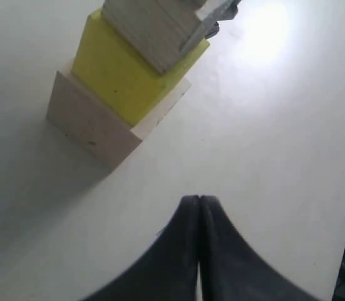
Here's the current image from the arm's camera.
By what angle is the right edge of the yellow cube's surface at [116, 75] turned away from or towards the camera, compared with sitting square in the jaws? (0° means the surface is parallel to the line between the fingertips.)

Towards the camera by 25 deg.

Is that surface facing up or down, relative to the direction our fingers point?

Down.

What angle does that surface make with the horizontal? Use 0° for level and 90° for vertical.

87 deg.

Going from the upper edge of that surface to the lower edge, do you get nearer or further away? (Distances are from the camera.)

Further away.

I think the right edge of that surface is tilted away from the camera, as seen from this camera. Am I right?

No.

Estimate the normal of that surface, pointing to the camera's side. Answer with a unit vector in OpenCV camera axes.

x=-0.48, y=0.66, z=-0.58

